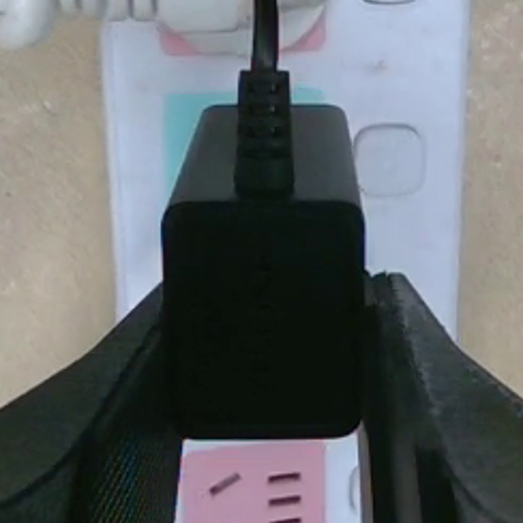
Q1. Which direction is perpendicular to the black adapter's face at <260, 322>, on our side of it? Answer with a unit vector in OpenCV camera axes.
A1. x=0.02, y=0.36, z=-0.93

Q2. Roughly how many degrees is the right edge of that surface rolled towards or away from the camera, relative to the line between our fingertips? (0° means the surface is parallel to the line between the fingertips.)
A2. Away by 5°

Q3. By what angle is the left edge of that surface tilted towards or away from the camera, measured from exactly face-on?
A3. Towards by 1°

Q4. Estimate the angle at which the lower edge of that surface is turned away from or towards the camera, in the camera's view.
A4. Away by 25°

